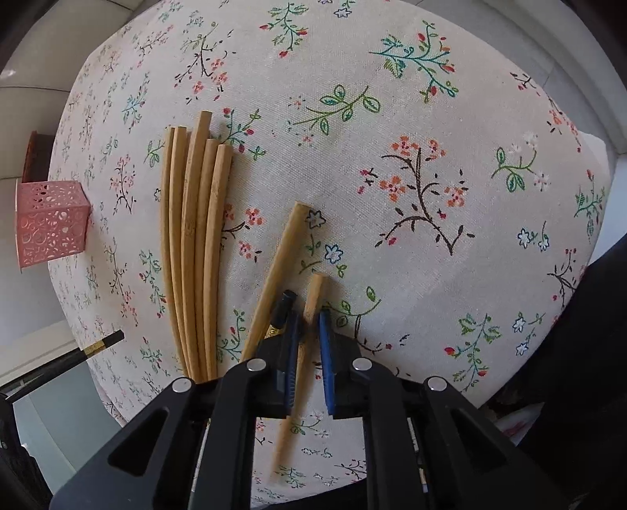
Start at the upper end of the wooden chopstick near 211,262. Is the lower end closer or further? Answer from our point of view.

Further

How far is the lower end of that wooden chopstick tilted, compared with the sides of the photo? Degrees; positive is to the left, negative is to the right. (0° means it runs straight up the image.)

3

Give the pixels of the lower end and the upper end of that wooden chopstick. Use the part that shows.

212,379 and 226,144

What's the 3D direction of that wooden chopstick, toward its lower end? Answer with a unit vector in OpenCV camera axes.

[-0.19, 0.95, 0.25]

